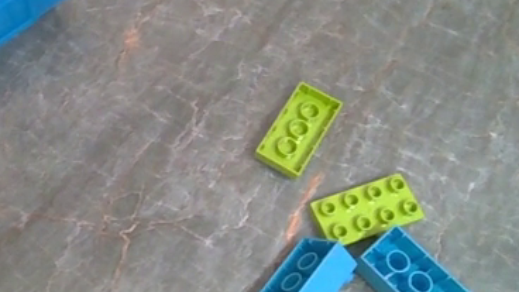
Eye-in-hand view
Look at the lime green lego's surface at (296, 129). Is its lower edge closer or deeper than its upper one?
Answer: Closer
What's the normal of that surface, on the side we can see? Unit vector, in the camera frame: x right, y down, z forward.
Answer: [0.15, -0.42, -0.89]
